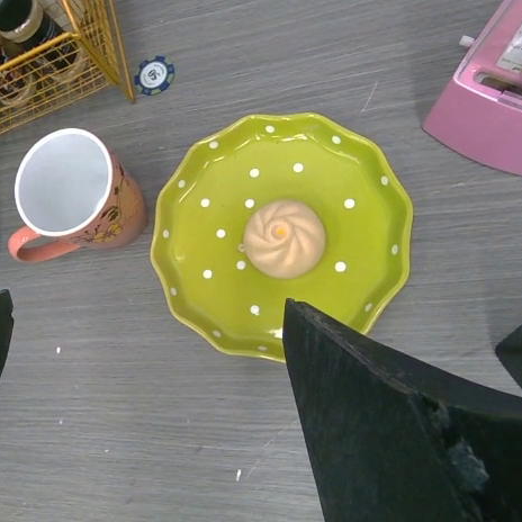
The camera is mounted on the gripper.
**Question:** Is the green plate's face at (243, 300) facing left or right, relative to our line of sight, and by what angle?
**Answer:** 11° left

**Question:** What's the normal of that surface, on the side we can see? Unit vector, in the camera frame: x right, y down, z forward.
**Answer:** (-0.15, -0.18, -0.97)

